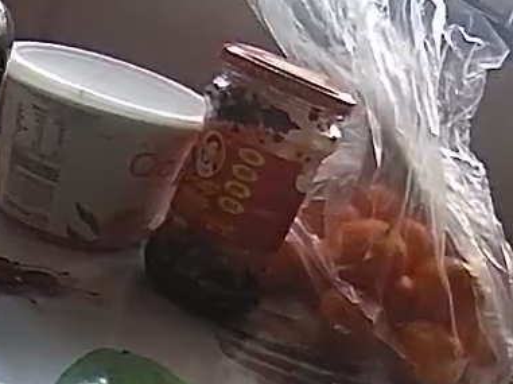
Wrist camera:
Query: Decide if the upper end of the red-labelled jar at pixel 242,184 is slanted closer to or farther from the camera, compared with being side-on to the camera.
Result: Closer to the camera
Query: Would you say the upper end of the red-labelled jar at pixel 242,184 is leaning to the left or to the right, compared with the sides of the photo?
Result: To the right
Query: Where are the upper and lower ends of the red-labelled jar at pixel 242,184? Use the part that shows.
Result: 294,61 and 189,308
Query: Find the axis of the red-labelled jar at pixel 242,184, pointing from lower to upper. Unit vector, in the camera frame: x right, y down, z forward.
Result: [0.40, -0.88, -0.25]
